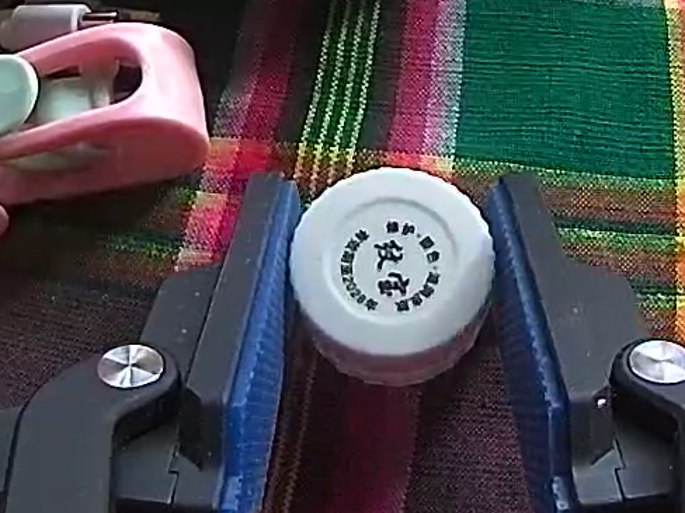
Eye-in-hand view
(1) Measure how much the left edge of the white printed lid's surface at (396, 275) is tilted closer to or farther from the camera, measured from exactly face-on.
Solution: 4° farther
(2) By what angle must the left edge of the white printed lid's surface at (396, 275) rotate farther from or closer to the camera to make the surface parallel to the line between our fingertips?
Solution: turn it 5° closer to the camera
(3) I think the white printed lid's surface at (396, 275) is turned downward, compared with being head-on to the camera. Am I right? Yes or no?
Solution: no
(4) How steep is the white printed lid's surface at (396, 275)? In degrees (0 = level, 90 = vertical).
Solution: 9°
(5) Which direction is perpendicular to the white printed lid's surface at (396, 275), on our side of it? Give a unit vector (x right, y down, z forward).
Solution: (-0.13, -0.22, -0.97)
